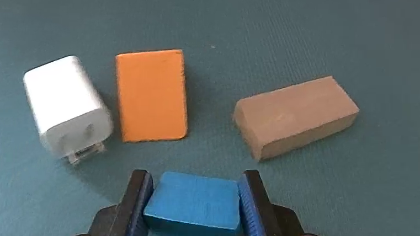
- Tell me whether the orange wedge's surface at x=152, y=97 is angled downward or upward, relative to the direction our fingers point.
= upward
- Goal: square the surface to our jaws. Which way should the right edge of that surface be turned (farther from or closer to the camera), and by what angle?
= turn it closer to the camera by 8°
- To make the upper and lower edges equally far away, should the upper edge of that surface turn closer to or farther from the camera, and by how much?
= turn it farther from the camera by 4°
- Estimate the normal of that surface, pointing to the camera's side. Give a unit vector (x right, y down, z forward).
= [0.18, 0.13, -0.98]
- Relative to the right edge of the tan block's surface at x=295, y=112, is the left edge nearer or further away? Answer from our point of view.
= nearer
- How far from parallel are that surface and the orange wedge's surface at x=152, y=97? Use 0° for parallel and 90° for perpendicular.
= 43°
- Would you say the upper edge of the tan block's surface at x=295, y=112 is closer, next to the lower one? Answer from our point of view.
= no
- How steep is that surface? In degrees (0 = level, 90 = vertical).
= 2°
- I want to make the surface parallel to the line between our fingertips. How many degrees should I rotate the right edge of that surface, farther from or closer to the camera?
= turn it closer to the camera by 4°
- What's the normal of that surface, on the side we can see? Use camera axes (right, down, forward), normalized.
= [0.11, -0.58, -0.81]
